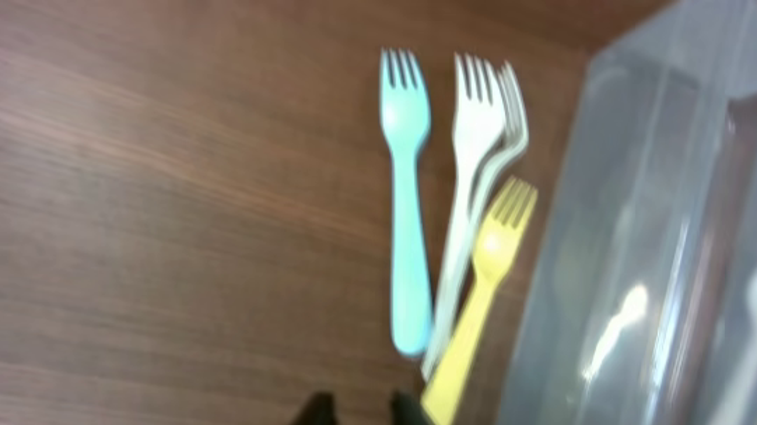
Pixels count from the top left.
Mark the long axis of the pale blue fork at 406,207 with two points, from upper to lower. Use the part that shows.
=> 402,49 and 409,357
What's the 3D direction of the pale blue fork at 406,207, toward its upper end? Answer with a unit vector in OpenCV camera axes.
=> x=-0.03, y=-1.00, z=0.06
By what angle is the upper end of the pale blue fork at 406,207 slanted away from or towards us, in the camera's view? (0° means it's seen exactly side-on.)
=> Away from us by 4 degrees.
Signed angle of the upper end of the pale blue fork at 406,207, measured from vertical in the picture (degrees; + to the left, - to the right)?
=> 1
